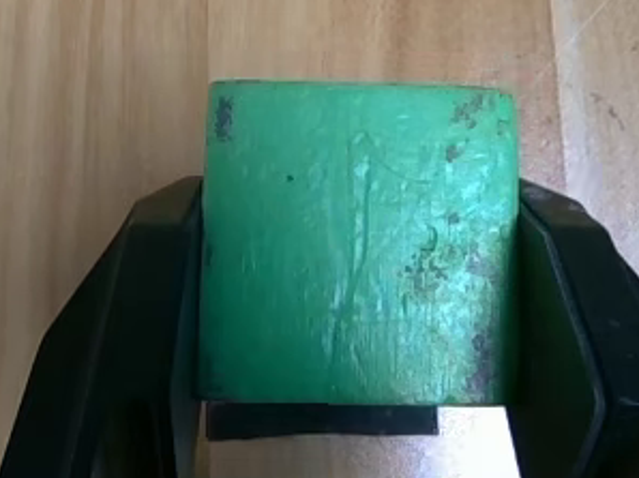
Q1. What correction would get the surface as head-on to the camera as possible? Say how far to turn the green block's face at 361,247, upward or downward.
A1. Turn it 4° downward

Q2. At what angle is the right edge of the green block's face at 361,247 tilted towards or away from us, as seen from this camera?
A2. 8° away from us

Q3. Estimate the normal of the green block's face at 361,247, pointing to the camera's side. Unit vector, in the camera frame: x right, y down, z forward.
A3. (0.08, -0.08, -0.99)

